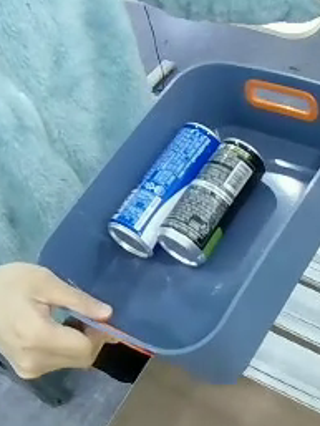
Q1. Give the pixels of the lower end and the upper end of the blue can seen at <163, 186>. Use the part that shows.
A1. <121, 247> and <207, 127>

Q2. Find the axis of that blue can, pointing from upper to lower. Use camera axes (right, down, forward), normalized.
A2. x=-0.54, y=0.78, z=-0.32

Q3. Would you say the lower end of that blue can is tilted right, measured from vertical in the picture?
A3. no

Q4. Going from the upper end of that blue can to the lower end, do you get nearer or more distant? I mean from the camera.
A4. nearer

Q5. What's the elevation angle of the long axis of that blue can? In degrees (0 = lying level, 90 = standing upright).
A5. 3 degrees

